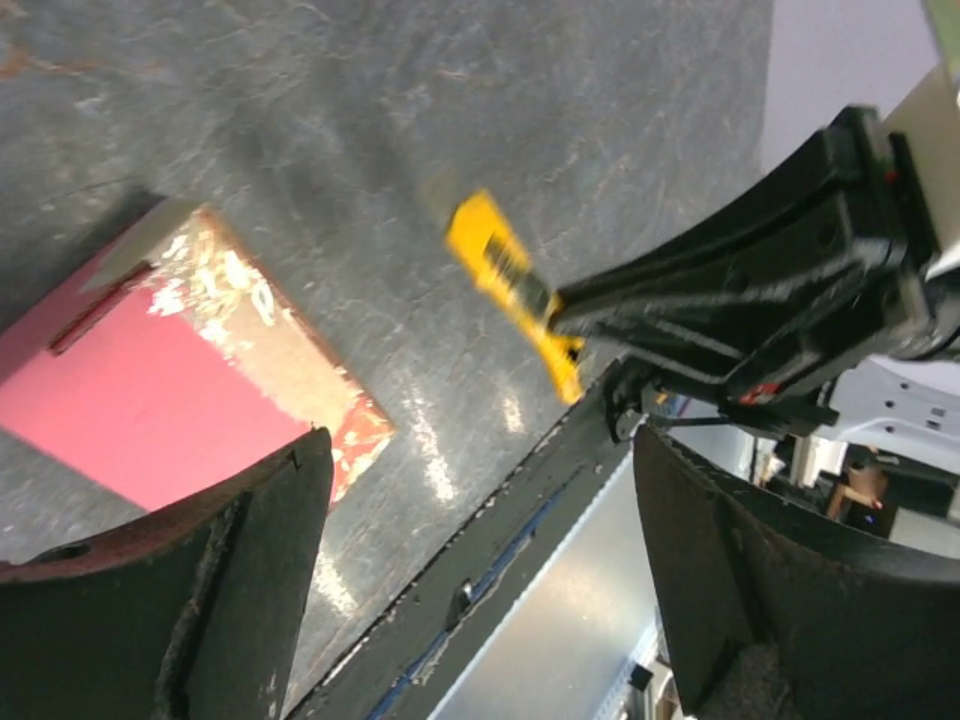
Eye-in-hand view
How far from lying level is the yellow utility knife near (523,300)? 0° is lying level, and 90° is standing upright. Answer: 1°
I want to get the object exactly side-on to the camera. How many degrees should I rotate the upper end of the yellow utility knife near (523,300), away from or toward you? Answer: Turn it away from me by 50°
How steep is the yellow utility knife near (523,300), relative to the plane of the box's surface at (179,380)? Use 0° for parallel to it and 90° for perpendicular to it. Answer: 1°
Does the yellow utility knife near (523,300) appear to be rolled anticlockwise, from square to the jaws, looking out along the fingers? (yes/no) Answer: Yes
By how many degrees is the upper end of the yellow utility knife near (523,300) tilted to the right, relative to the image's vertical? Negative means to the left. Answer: -33
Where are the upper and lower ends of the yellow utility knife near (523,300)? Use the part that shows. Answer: (459,204) and (586,395)
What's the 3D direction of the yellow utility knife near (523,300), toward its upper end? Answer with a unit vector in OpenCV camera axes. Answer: x=-0.43, y=-0.48, z=-0.76
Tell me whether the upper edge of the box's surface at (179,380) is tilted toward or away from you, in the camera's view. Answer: Toward
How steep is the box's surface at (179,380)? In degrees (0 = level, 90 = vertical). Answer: 1°
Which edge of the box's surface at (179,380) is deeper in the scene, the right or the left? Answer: Right
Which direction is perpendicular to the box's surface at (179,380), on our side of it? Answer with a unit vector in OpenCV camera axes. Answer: x=0.74, y=0.27, z=-0.61
